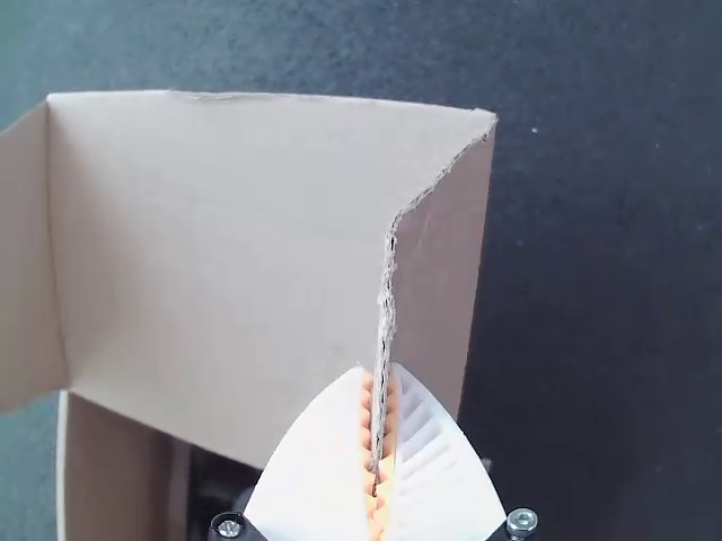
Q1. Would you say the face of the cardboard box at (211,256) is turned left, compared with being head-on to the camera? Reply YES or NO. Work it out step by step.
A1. Normal (right, down, forward): [-0.36, 0.18, -0.92]
Result: YES

